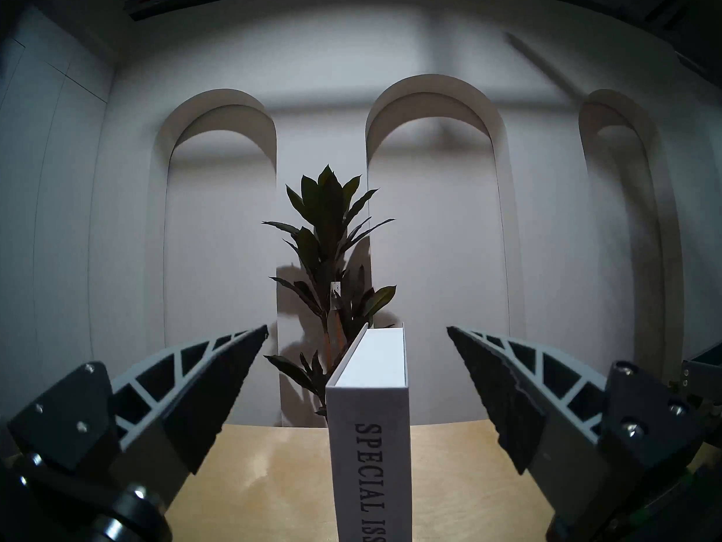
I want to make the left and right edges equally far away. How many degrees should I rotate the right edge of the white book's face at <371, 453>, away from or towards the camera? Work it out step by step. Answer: Normal (right, down, forward): (-0.11, 0.02, -0.99)
Result: turn it 5° away from the camera
